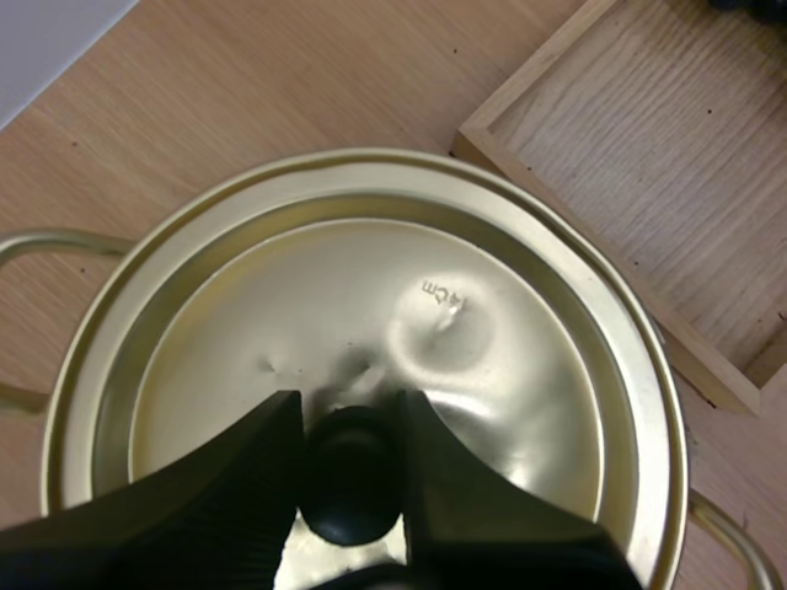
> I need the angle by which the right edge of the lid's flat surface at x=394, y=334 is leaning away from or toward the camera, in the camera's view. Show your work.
Normal (right, down, forward): (-0.02, -0.06, -1.00)
Result: Toward the camera by 1°.
